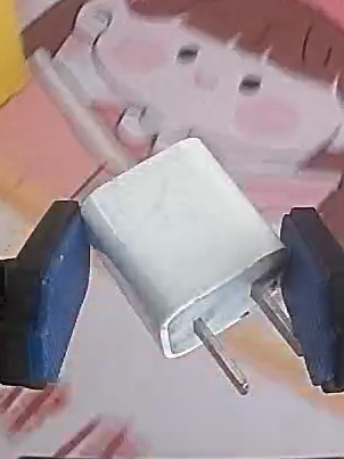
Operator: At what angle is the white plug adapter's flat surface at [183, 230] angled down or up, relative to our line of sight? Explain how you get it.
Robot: Normal (right, down, forward): [-0.05, -0.49, -0.87]
Result: Up by 29 degrees
